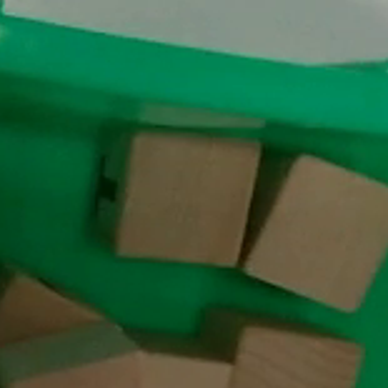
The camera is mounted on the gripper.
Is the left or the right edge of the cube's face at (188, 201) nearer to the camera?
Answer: Left.
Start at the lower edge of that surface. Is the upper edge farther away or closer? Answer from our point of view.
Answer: Closer.
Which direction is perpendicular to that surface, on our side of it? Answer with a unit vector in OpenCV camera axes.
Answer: x=0.30, y=0.16, z=-0.94
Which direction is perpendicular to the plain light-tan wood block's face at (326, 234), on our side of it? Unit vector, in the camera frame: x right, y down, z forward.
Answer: x=0.33, y=0.14, z=-0.93
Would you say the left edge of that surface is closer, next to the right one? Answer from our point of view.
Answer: Yes.
